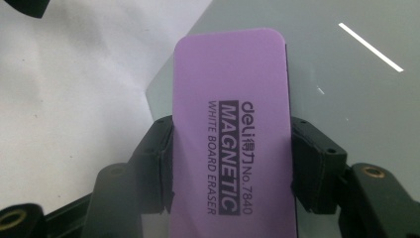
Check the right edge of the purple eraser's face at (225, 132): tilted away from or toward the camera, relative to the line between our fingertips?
toward
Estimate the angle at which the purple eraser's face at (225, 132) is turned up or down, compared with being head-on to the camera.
7° up
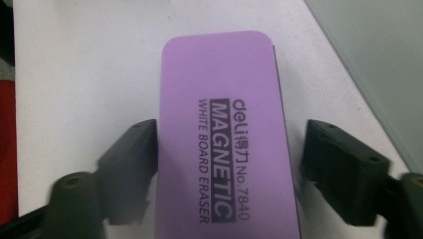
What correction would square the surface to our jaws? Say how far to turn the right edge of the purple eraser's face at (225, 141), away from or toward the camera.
turn it 7° away from the camera
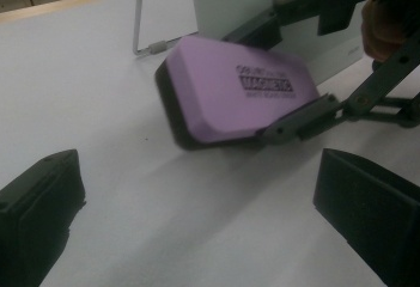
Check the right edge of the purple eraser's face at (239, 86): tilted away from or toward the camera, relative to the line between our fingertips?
away
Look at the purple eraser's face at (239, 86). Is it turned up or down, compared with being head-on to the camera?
up
